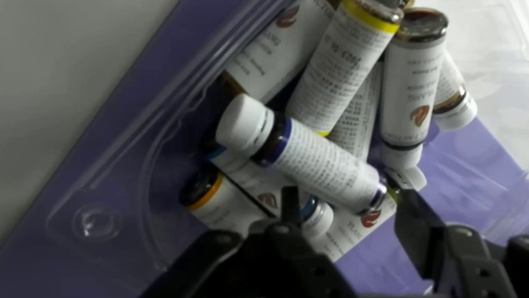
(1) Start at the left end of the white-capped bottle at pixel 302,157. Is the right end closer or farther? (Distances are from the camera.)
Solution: Farther
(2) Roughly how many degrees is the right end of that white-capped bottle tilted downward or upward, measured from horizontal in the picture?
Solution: 30 deg down
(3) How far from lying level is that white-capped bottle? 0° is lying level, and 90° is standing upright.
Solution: 0 deg
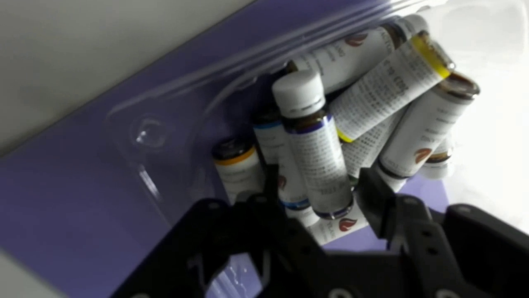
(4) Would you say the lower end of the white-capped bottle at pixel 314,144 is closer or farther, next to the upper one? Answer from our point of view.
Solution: Farther
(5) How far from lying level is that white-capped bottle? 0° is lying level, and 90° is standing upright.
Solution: 0 deg
